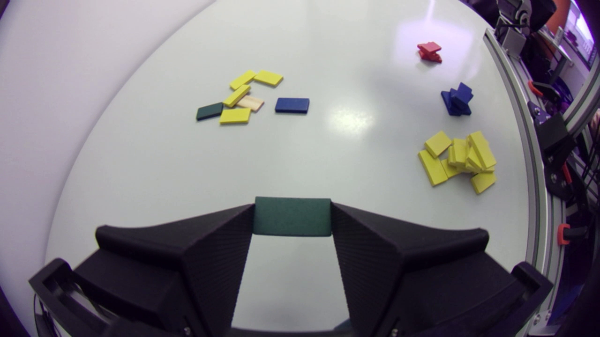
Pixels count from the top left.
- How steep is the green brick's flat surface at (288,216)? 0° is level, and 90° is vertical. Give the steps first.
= Normal (right, down, forward): x=-0.01, y=-0.31, z=-0.95
Up: x=-0.13, y=-0.43, z=-0.89
Result: 10°
